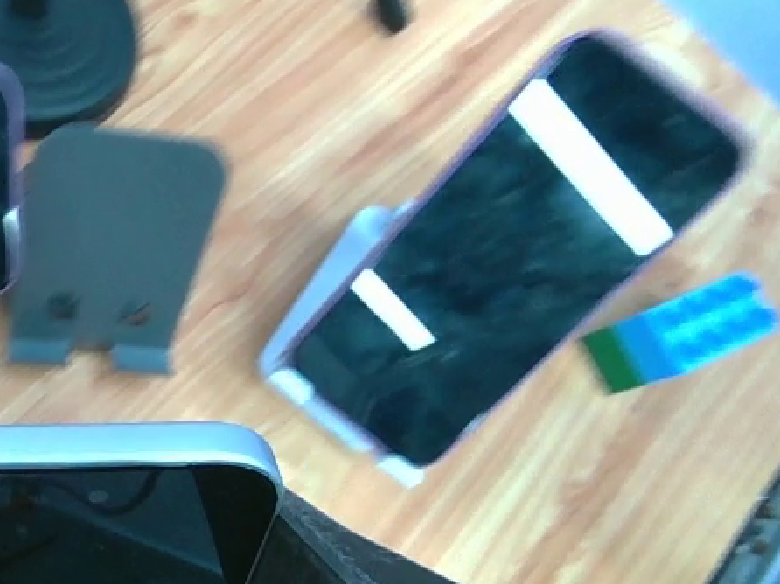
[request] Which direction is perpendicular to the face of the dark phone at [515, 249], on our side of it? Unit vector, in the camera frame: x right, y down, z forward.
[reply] [0.18, 0.14, -0.97]
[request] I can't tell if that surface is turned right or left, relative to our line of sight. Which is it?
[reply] right
